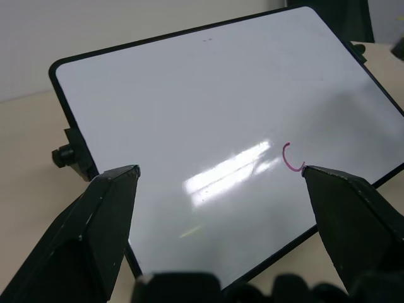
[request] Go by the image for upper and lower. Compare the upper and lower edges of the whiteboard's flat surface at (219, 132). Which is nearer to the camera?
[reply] The lower edge
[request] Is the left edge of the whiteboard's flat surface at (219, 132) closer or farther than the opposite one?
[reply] Closer
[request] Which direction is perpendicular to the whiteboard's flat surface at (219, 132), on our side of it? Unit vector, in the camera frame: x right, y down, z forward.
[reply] (0.19, -0.40, -0.90)
